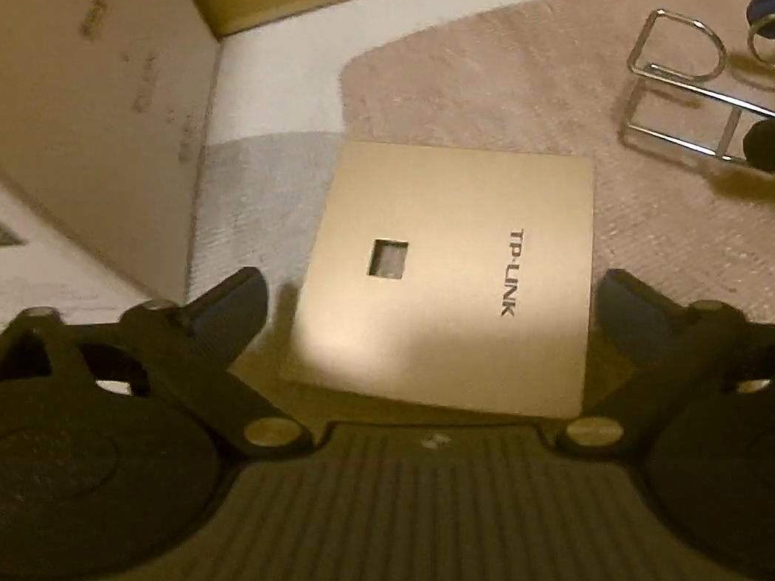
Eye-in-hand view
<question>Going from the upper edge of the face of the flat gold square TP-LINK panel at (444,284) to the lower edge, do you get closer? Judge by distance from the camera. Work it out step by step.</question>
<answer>Normal (right, down, forward): [-0.21, -0.33, -0.92]
Result: Yes.</answer>
